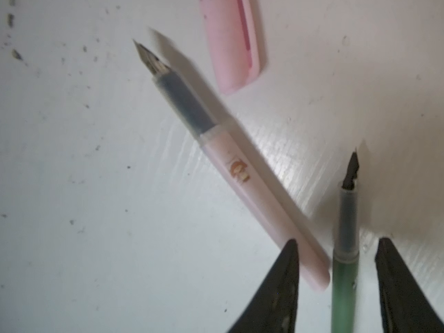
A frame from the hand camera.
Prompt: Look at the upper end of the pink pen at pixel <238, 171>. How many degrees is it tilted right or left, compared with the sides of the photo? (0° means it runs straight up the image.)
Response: left by 39 degrees

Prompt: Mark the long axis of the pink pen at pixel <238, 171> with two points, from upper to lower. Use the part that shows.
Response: <136, 43> and <328, 283>

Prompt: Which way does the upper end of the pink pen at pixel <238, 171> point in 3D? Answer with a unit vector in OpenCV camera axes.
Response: x=-0.63, y=-0.78, z=-0.04

